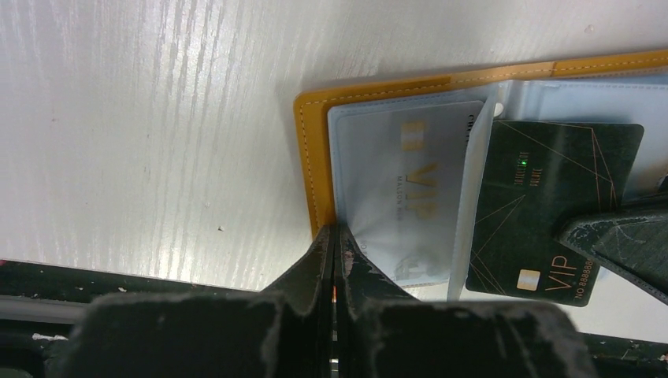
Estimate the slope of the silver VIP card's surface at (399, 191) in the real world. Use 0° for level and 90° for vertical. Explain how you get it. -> Normal (right, down, forward): [0.09, 0.46, -0.88]
Up: [0.12, 0.46, -0.88]
Result: 2°
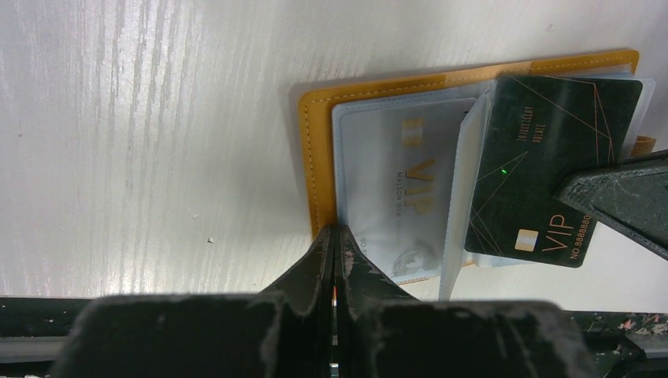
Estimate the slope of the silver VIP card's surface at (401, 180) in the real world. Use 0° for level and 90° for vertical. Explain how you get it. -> Normal (right, down, forward): [0.22, 0.41, -0.88]
Up: [0.25, 0.43, -0.87]
Result: 2°
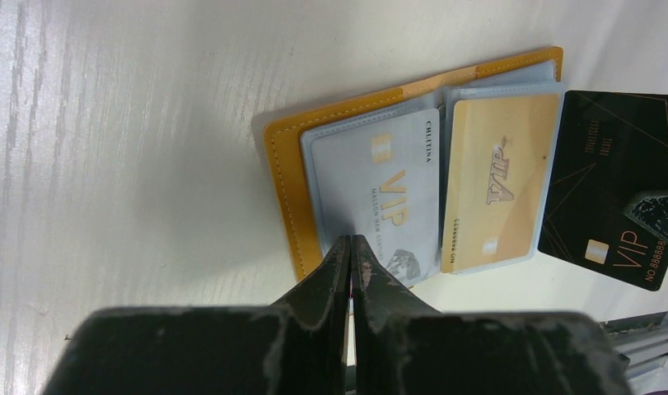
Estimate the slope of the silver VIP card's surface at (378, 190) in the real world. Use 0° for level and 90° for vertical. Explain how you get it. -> Normal (right, down, forward): [0.33, 0.37, -0.87]
Up: [0.43, 0.34, -0.83]
Result: 7°
